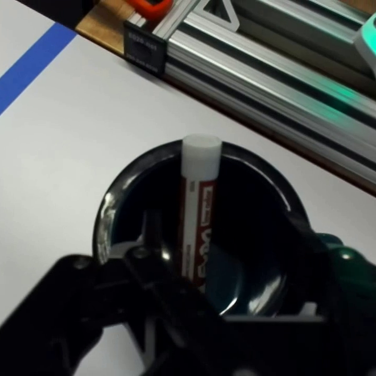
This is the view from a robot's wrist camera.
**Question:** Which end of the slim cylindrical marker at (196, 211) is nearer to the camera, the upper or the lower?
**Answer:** Upper

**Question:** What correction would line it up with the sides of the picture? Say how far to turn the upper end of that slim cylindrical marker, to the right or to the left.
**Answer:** Turn it 5 degrees left

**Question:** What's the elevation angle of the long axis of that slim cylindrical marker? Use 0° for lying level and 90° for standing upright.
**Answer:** 44 degrees

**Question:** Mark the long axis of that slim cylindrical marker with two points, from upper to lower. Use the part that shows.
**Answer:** (203, 134) and (189, 290)

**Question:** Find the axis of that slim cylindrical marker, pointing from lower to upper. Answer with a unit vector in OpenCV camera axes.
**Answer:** [0.07, -0.92, -0.39]

